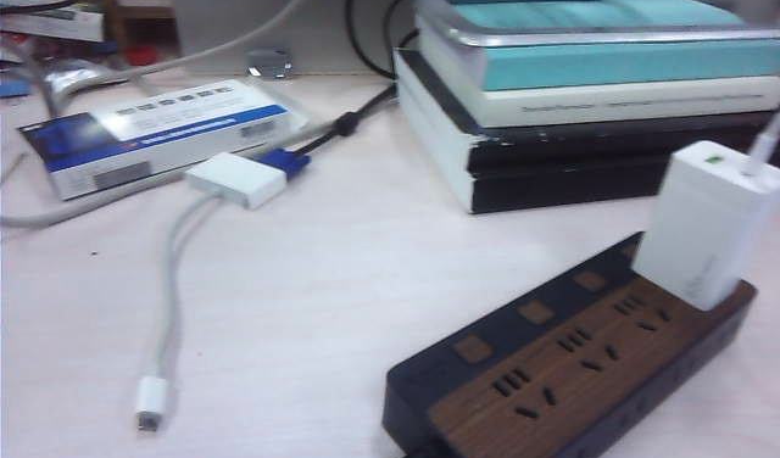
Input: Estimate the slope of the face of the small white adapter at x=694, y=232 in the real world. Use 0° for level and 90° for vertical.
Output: 87°
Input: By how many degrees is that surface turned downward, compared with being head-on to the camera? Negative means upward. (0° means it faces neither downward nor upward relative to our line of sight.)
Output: 18
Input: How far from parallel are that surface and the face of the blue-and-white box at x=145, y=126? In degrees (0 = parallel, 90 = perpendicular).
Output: 88°
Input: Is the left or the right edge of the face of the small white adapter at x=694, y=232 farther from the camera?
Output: the left edge
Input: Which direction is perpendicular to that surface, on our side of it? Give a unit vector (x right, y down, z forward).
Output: [-0.78, 0.28, -0.56]
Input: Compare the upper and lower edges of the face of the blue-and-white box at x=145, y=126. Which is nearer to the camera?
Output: the lower edge
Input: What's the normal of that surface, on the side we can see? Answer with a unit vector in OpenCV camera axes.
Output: [0.05, -0.82, -0.57]
